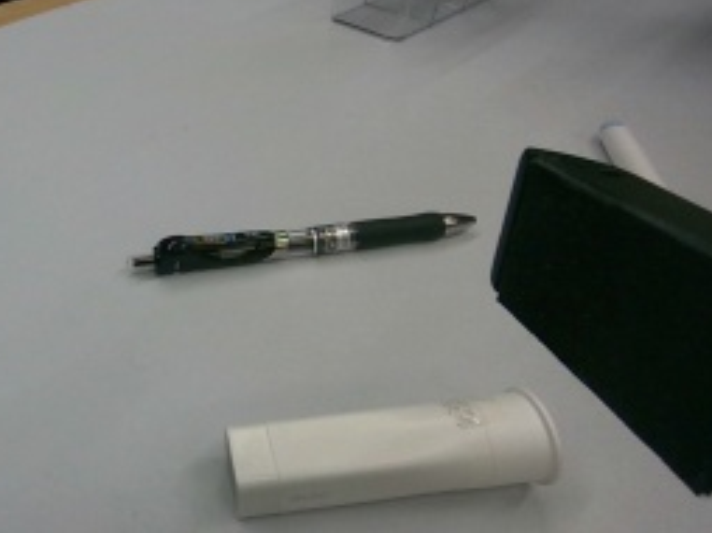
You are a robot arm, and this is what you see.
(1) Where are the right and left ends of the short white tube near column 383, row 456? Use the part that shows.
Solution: column 557, row 437 and column 229, row 474
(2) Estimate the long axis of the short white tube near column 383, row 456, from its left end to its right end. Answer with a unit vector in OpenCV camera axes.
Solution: x=0.95, y=-0.13, z=0.27
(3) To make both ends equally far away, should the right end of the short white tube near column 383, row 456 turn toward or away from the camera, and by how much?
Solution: Turn it toward the camera by 16 degrees
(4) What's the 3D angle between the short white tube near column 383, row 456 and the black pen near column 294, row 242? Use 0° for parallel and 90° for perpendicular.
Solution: 6 degrees
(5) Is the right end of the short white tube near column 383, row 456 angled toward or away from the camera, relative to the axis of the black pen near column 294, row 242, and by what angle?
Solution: Toward by 6 degrees
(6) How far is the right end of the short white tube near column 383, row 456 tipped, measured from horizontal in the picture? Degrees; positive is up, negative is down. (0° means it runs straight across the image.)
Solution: 6
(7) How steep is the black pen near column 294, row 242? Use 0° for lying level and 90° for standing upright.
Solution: 2 degrees
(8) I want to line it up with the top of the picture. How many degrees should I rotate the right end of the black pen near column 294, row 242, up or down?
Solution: Turn it down by 6 degrees
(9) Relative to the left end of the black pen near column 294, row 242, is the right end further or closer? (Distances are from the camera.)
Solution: Further
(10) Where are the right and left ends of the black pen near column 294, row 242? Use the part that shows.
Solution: column 475, row 223 and column 132, row 259
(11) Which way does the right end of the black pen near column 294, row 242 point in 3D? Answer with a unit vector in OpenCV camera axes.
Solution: x=0.92, y=-0.12, z=0.37
